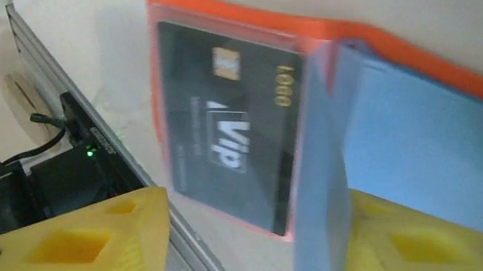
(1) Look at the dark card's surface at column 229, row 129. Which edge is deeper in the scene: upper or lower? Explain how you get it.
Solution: Normal (right, down, forward): x=-0.49, y=0.58, z=-0.65
Result: the lower edge
